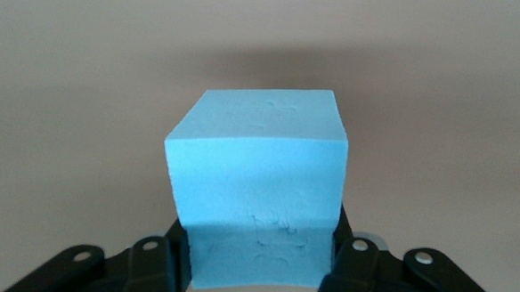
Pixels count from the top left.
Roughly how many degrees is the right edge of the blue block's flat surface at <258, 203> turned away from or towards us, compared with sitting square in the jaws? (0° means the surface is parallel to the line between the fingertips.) 0 degrees
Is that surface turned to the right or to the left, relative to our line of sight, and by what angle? 5 degrees left
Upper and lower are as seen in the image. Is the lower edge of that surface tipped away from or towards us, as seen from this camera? away
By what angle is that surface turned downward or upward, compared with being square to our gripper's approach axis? 10 degrees down
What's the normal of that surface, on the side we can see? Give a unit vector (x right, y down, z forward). x=-0.07, y=0.43, z=-0.90
